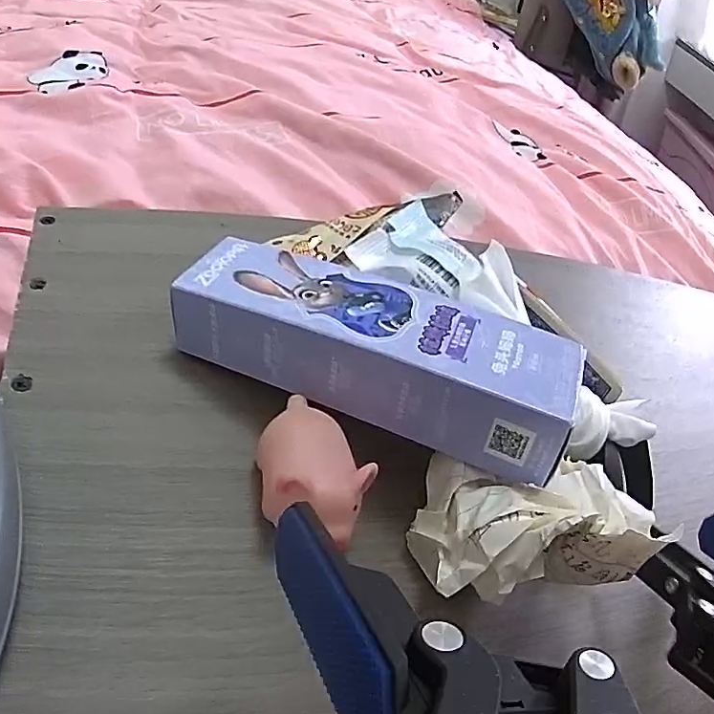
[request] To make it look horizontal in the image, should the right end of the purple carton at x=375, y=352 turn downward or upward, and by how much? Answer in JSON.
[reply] {"turn": "up", "degrees": 20}
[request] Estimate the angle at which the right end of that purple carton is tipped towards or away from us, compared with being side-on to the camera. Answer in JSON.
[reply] {"direction": "towards", "degrees": 13}
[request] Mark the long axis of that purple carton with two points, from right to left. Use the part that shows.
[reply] x=571, y=429 and x=170, y=284
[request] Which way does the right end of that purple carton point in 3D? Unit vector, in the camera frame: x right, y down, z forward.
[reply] x=0.92, y=0.32, z=-0.23
